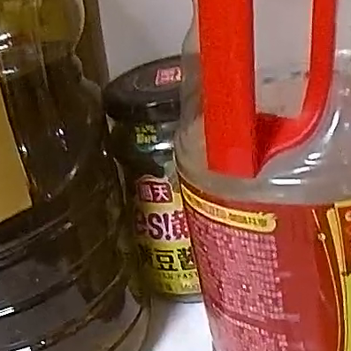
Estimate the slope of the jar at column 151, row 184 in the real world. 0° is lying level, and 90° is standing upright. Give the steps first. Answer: Ends: upper column 136, row 63; lower column 172, row 306
Axis, lower to upper (right, down, forward): (-0.15, -0.91, -0.39)
Up: (-0.19, -0.86, -0.47)
Result: 85 deg
